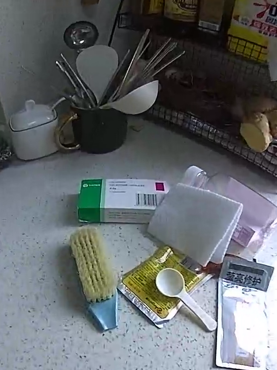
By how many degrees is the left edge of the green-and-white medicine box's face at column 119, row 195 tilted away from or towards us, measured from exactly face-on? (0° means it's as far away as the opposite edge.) towards us by 2°
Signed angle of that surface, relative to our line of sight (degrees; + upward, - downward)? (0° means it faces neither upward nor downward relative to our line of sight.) 46
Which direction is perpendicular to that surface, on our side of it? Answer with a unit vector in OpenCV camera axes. x=0.08, y=-0.75, z=-0.66
